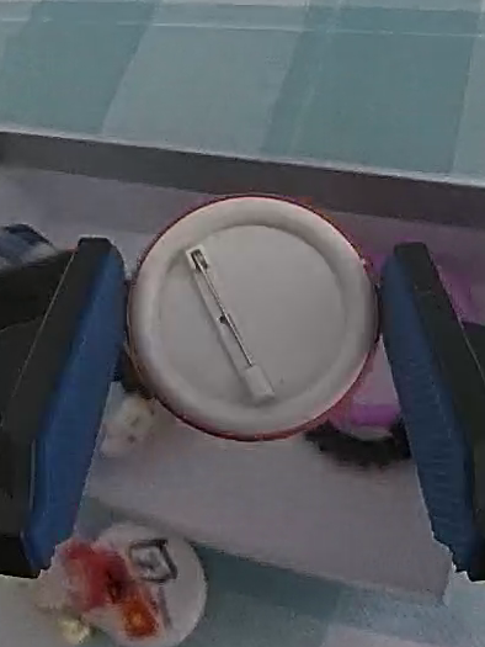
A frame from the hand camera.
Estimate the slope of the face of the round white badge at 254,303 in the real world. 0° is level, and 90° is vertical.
18°

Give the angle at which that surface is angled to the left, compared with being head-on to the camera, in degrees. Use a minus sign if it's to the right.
4

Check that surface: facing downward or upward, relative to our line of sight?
Up

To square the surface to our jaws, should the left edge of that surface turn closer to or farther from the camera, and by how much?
Turn it closer to the camera by 4°

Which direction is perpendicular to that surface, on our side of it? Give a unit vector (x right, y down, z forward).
[-0.09, -0.15, -0.98]

